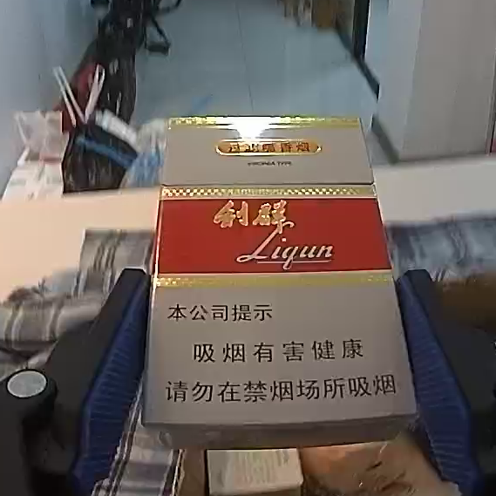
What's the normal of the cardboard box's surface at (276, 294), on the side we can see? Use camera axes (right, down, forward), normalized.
x=0.01, y=-0.52, z=-0.85
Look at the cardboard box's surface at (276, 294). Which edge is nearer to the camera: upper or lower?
the lower edge
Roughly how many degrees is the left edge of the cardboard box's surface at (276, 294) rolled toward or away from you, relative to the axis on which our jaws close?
toward me by 2°
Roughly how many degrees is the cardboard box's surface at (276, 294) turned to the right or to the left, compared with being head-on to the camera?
to the right by 3°
